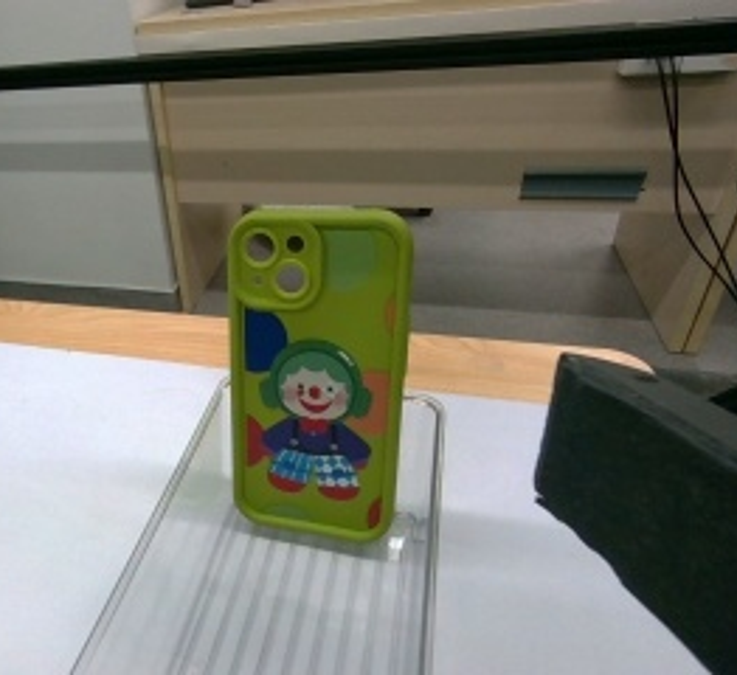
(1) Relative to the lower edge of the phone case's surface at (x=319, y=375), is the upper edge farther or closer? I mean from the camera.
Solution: Closer
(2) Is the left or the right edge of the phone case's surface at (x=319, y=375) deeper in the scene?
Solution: Left
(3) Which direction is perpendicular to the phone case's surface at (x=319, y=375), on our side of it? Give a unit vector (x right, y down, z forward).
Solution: x=-0.10, y=0.31, z=-0.94
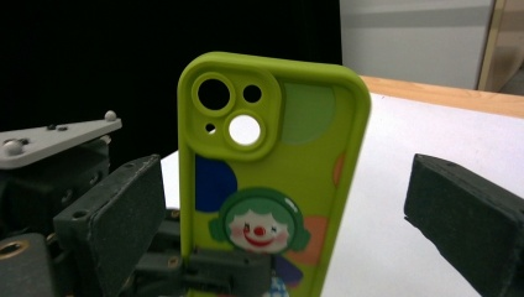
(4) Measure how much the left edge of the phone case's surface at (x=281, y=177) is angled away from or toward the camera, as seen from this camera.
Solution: Away by 1 degree
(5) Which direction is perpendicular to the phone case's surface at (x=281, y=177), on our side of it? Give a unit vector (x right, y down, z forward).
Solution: x=-0.08, y=0.38, z=-0.92
